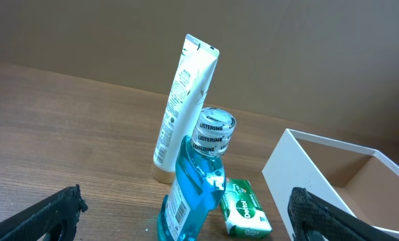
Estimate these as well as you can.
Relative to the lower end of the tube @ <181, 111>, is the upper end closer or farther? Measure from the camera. Closer.
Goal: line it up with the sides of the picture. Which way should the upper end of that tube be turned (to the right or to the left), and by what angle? Turn it 20 degrees left.
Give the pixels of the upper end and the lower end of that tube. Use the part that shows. <206, 40> and <156, 180>
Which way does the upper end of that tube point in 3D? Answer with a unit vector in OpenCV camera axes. (0.35, -0.85, -0.41)
